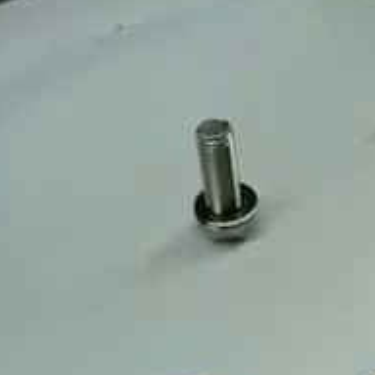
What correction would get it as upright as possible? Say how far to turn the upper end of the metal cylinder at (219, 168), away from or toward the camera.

turn it toward the camera by 3°

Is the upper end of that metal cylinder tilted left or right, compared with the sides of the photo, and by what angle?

left by 8°

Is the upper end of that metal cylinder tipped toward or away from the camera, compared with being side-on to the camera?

toward

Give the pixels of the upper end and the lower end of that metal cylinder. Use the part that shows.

(212, 119) and (225, 216)

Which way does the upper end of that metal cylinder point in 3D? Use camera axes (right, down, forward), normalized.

[-0.16, -0.78, -0.61]

